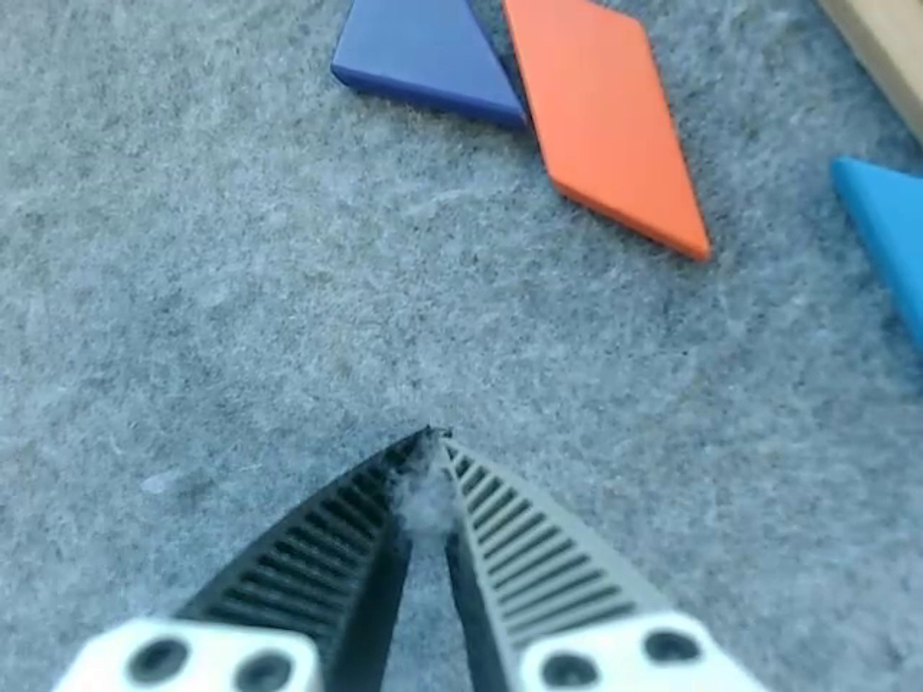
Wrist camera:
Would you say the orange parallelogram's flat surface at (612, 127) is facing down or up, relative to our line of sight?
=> up
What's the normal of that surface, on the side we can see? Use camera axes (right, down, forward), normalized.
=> [-0.25, -0.07, -0.97]
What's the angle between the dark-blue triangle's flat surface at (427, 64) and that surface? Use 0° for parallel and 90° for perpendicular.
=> 2 degrees
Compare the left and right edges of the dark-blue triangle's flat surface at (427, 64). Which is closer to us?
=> right
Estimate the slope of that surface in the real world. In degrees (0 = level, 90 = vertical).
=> 2 degrees
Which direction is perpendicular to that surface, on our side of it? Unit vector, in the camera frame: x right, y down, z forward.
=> [-0.27, -0.05, -0.96]
